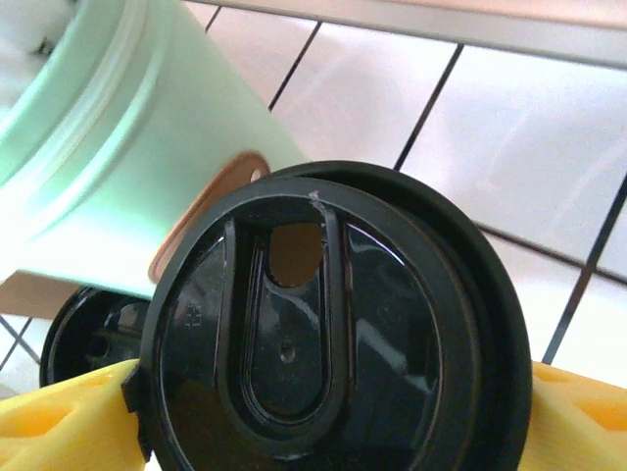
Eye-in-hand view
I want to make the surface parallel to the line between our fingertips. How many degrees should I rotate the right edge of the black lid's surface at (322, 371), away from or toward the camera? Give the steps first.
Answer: Normal (right, down, forward): (-0.40, -0.21, -0.89)
Line between the fingertips: (1.00, -0.02, -0.01)
Result: Turn it away from the camera by 22 degrees
